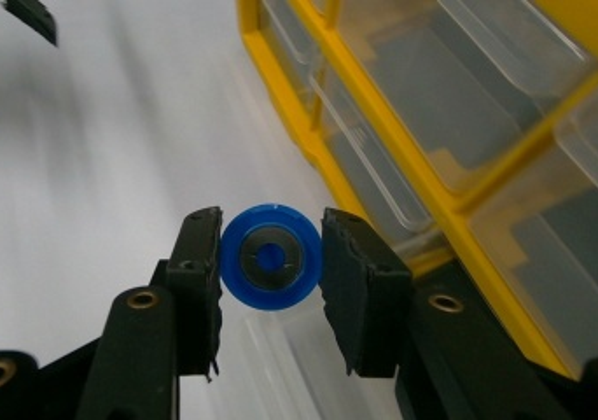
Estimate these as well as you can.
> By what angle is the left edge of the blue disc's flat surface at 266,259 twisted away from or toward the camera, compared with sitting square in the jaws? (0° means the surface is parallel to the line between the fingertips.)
2° away from the camera.
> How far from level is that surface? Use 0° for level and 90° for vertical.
18°.
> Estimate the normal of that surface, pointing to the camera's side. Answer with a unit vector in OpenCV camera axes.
x=0.14, y=-0.12, z=-0.98
